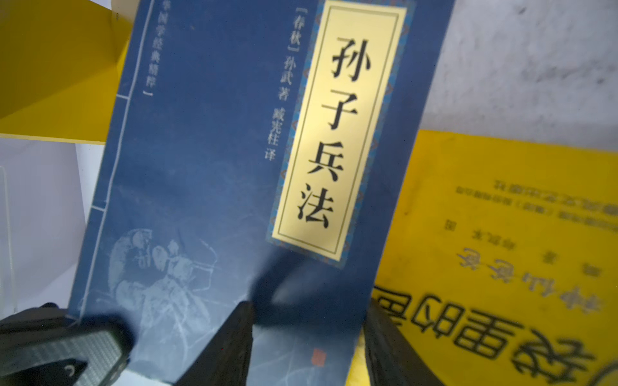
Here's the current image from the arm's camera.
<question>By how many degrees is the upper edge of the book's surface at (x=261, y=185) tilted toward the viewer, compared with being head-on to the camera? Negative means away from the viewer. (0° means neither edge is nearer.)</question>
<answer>2</answer>
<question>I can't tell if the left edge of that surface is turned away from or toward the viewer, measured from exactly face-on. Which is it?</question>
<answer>Away.</answer>
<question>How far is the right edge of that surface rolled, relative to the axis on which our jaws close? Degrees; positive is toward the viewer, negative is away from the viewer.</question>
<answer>11</answer>
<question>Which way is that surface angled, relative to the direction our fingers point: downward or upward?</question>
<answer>Up.</answer>
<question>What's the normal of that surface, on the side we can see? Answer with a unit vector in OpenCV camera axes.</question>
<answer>[-0.16, 0.06, -0.98]</answer>
